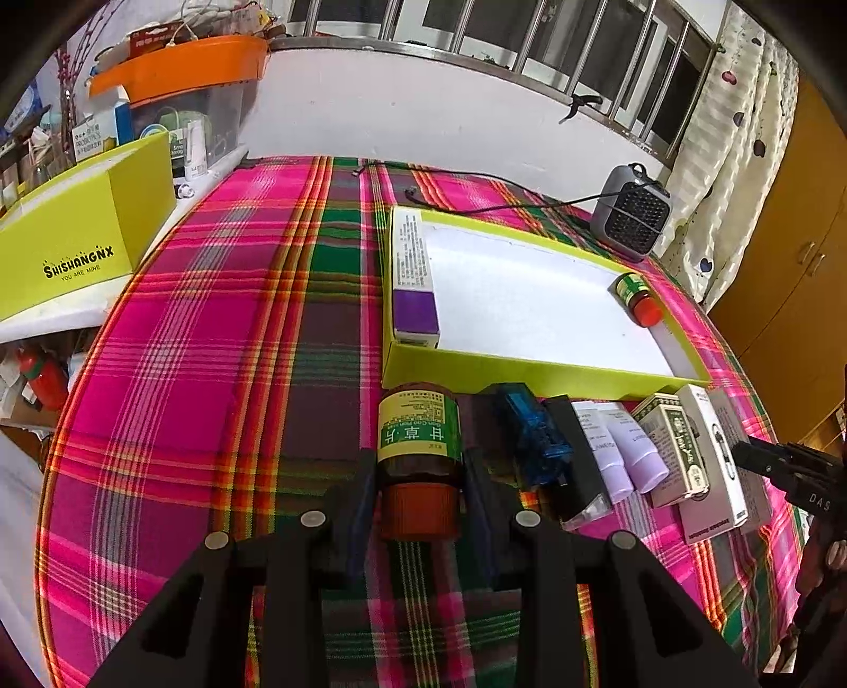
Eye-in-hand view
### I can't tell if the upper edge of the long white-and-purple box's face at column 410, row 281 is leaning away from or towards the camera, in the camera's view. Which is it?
Away.

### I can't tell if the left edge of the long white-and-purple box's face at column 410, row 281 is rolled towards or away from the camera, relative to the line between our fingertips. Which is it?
Towards.

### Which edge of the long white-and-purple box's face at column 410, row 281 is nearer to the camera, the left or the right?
Left.

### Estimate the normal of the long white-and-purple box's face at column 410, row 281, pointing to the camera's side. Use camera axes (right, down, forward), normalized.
[0.20, -0.67, -0.72]

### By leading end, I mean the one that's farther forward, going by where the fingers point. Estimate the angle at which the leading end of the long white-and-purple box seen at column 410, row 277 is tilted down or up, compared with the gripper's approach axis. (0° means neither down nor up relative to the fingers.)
Up by 37°.

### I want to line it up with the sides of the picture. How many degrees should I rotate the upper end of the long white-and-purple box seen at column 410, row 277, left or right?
Turn it right by 6°.

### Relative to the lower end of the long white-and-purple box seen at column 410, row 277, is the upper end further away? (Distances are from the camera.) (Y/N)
Y

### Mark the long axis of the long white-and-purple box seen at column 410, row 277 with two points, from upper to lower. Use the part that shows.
column 403, row 207 and column 417, row 348

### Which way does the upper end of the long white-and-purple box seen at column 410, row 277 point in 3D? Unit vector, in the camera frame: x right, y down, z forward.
[-0.09, -0.74, 0.67]

